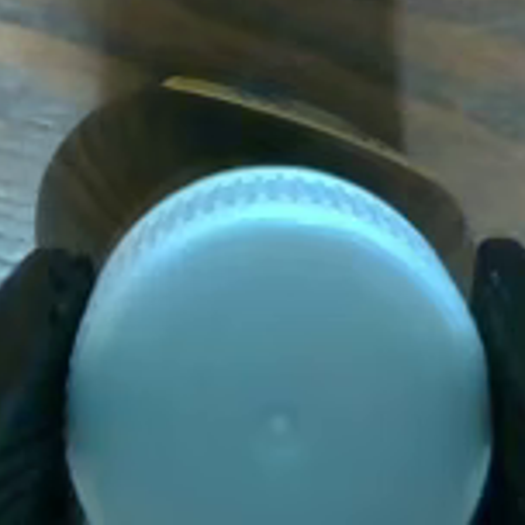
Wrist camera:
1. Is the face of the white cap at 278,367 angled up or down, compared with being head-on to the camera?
down
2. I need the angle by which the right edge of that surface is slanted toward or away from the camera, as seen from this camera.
3° away
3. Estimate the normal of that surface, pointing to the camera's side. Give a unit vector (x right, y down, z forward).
[0.04, 0.20, -0.98]
